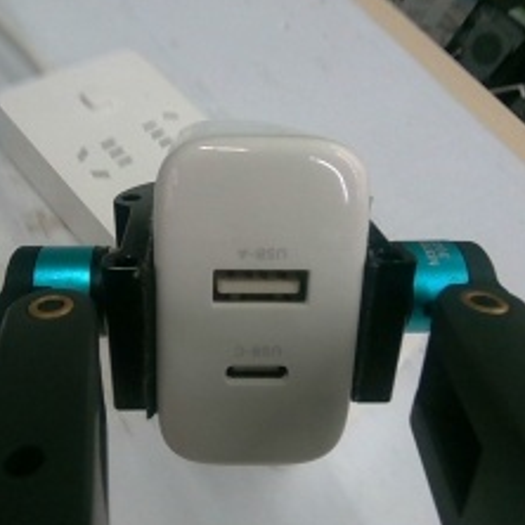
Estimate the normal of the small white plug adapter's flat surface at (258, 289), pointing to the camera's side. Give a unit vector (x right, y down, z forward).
x=0.10, y=0.27, z=-0.96
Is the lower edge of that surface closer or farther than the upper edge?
Farther
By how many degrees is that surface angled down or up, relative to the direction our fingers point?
Up by 4 degrees
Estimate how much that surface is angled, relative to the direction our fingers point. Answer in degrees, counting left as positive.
2
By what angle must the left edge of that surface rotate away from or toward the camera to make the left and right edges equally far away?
Turn it away from the camera by 6 degrees
